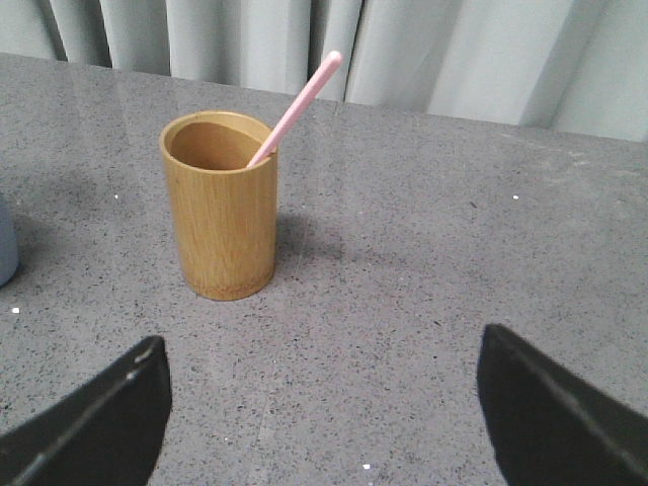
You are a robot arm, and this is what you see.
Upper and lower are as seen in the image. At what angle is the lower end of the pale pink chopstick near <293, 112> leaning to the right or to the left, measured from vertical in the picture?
38 degrees to the left
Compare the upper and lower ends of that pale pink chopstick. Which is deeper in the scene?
the lower end
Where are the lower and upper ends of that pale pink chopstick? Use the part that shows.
<249, 169> and <340, 53>
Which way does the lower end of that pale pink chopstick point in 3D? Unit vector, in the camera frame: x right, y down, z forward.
[-0.53, 0.43, 0.73]
